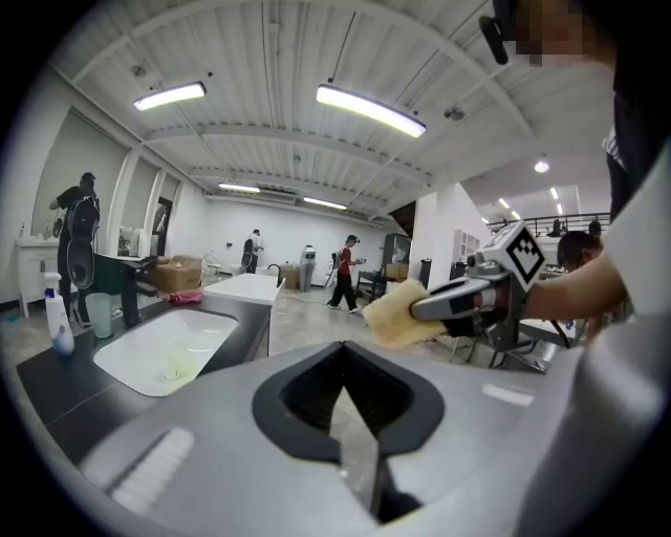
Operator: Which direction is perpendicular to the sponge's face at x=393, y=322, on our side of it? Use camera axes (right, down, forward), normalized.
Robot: x=-0.27, y=-0.21, z=-0.94
